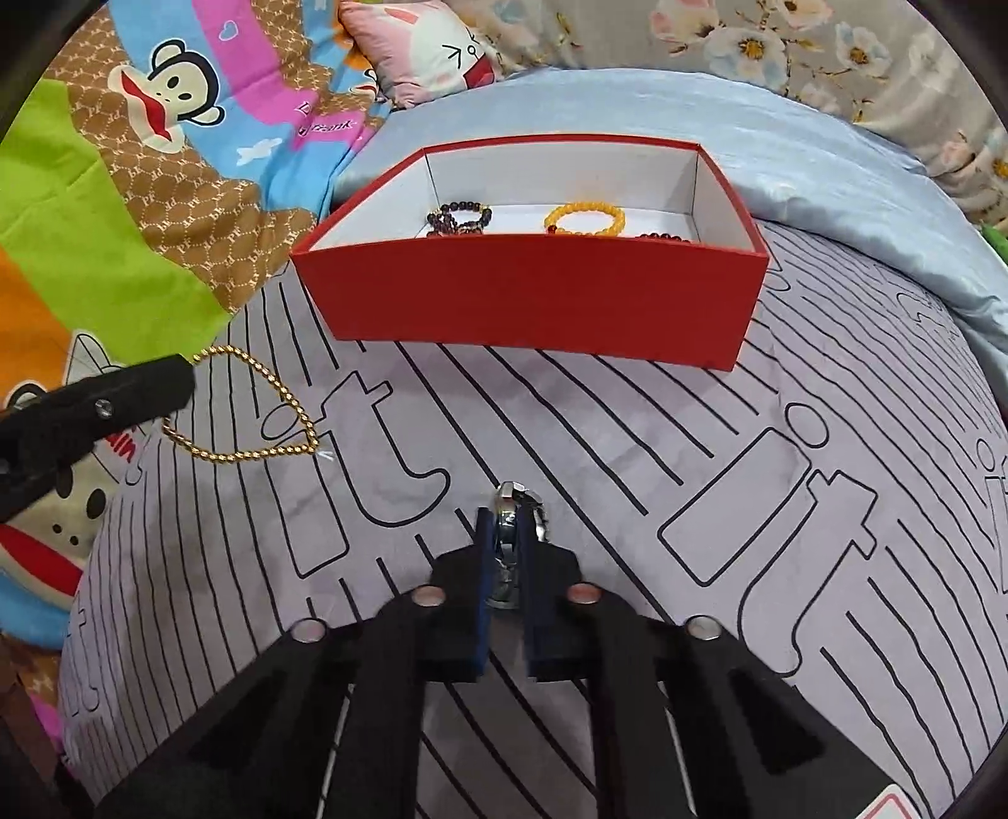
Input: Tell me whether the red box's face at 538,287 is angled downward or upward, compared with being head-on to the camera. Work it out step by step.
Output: Normal (right, down, forward): x=-0.25, y=0.80, z=-0.54
Result: downward
